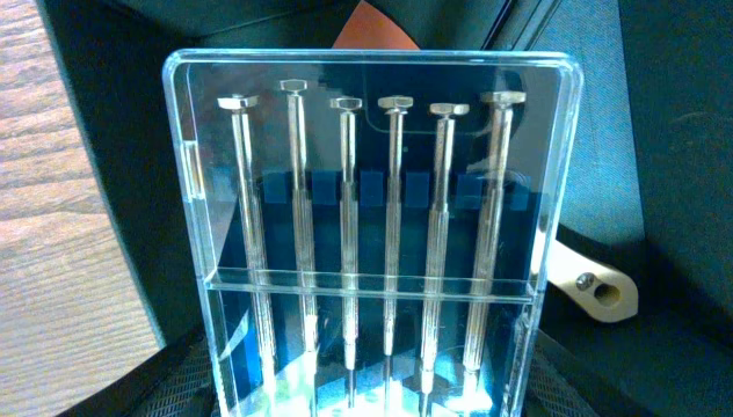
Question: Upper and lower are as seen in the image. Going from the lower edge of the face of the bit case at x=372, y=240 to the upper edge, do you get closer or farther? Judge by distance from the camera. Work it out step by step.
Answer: Normal (right, down, forward): [-0.06, 0.25, -0.97]
Result: closer

